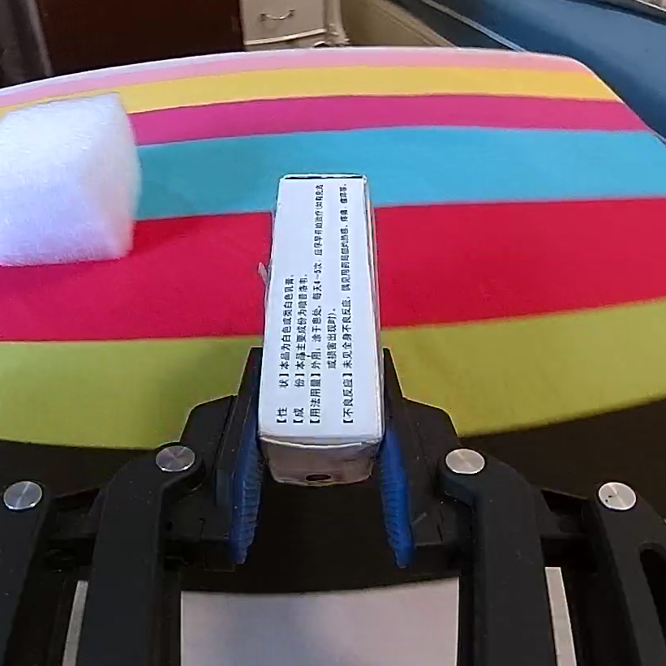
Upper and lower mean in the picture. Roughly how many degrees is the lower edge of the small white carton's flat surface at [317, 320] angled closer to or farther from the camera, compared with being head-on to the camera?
30 degrees closer.
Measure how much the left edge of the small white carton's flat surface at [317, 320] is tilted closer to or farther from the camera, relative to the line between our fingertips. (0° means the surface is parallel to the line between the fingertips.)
4 degrees farther.
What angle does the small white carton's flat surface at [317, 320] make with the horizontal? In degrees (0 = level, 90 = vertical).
8 degrees.
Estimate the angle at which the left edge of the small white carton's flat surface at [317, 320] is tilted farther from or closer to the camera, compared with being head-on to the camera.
4 degrees farther.
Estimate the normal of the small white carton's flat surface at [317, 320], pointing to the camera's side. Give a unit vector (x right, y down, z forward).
[-0.03, -0.48, -0.88]
